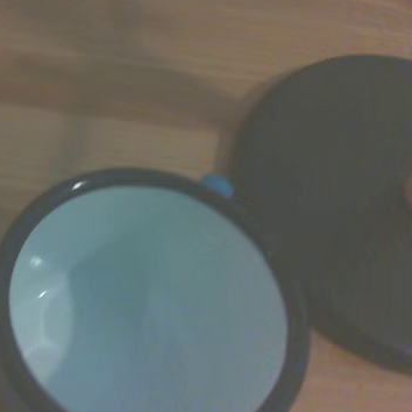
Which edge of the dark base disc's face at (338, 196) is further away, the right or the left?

The right edge

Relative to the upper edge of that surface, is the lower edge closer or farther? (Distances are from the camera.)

Closer

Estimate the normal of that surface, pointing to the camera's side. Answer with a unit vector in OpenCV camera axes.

x=0.28, y=-0.44, z=-0.85

